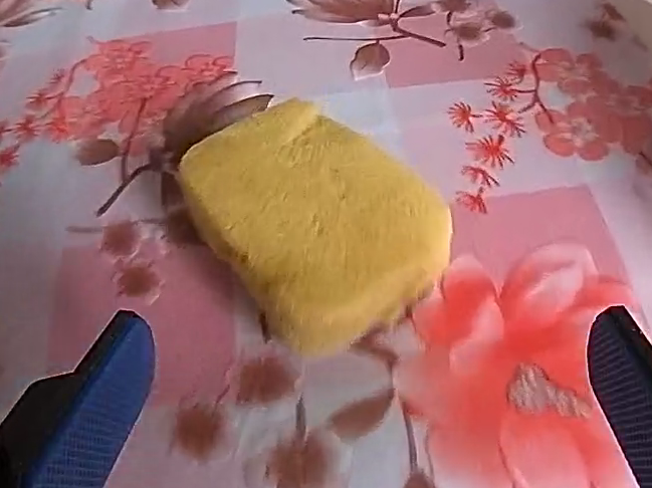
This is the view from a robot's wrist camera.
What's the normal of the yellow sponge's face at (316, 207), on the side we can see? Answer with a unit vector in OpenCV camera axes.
x=-0.06, y=-0.57, z=-0.82
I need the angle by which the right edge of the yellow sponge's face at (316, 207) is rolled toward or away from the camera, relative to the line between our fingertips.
toward by 1°
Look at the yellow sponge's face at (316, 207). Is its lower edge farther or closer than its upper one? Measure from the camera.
closer
